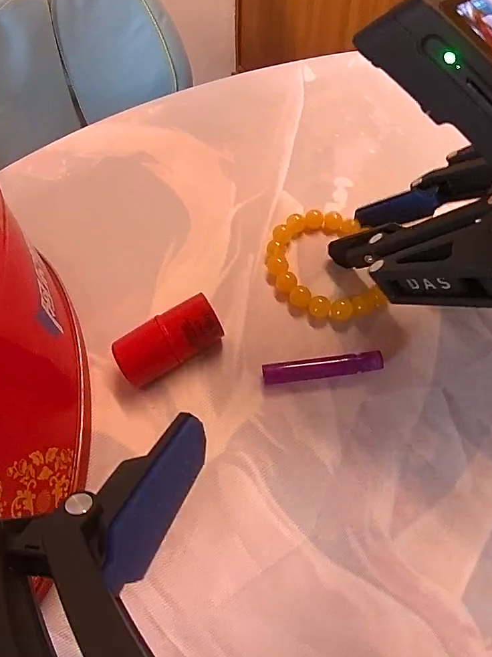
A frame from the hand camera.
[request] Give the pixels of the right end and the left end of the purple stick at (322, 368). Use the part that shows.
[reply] (383, 359) and (262, 376)
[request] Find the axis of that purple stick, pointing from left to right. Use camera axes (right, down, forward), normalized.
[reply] (0.99, -0.12, -0.06)
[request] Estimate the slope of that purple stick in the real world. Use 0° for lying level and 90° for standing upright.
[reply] 1 degree.
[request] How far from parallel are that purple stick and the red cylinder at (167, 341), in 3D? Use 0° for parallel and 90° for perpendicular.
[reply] 26 degrees.
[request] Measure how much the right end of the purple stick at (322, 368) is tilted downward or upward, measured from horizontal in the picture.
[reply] Upward by 8 degrees.
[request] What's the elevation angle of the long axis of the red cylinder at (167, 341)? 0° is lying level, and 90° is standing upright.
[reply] 2 degrees.
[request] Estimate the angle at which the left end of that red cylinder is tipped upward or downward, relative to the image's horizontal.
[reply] Downward by 31 degrees.
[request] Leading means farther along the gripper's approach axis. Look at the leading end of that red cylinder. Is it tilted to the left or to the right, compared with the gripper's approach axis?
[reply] To the right.
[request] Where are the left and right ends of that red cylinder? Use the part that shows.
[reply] (120, 370) and (215, 313)
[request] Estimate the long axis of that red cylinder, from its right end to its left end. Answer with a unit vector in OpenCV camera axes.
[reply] (-0.86, 0.50, -0.14)
